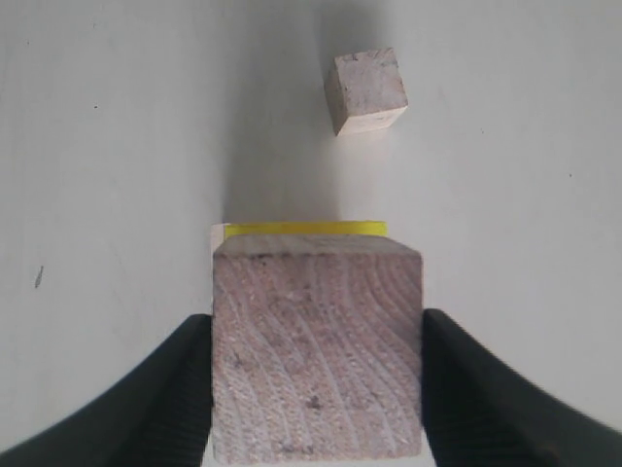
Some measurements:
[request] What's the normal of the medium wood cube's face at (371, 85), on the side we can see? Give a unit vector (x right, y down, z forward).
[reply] x=0.12, y=-0.11, z=-0.99
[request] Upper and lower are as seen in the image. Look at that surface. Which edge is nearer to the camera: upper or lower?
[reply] The lower edge.
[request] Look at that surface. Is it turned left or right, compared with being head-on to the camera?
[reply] Right.
